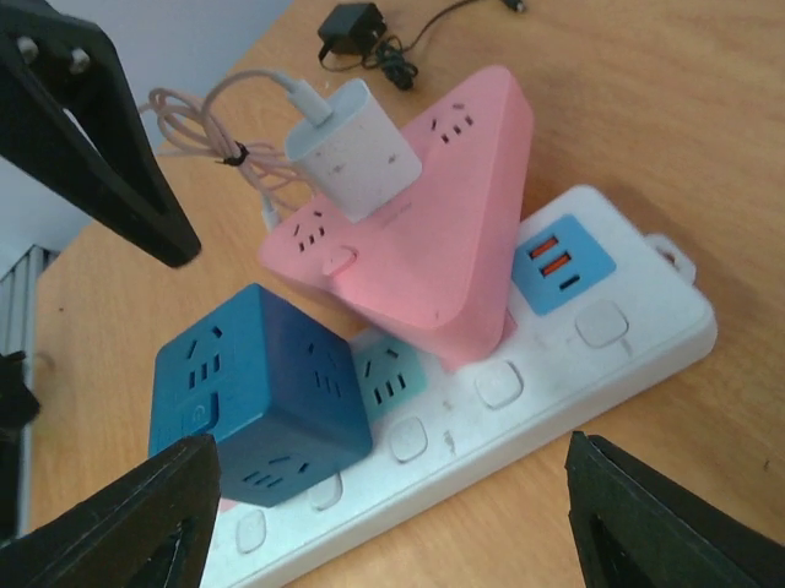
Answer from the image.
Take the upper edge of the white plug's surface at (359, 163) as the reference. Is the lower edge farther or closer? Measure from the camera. farther
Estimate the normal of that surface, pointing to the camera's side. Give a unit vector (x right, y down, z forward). (0.28, 0.67, -0.69)
